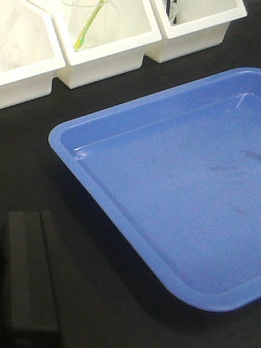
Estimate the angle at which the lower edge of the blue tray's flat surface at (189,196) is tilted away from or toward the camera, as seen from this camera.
45° toward the camera.
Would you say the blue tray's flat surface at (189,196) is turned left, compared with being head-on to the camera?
No.
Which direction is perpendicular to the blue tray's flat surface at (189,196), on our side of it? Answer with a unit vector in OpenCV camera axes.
(0.11, -0.72, -0.68)
